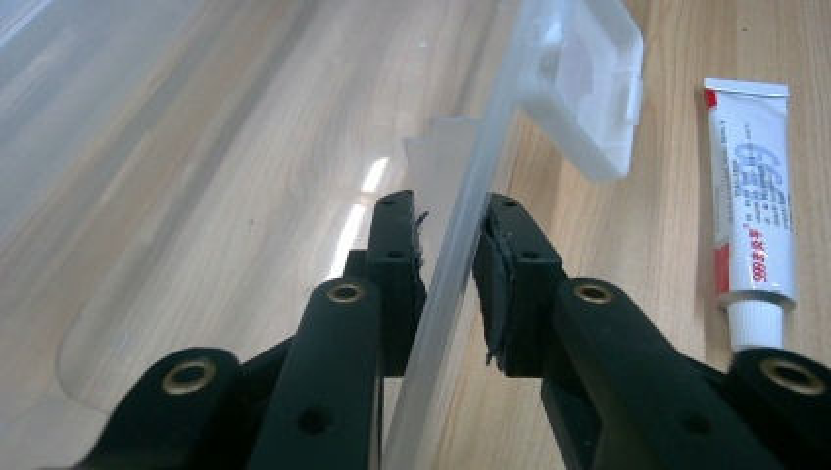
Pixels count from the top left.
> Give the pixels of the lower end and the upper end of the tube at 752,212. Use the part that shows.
758,354 and 746,70
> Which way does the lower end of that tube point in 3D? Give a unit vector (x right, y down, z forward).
[-0.34, 0.82, -0.46]
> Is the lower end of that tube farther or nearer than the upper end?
nearer
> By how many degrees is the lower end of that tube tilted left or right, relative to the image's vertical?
right by 3°
